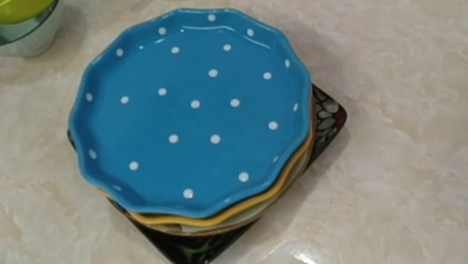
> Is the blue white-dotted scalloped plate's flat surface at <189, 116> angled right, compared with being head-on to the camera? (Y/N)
N
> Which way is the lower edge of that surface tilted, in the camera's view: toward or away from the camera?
Toward
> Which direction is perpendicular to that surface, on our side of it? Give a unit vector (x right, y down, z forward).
x=-0.13, y=-0.47, z=-0.87
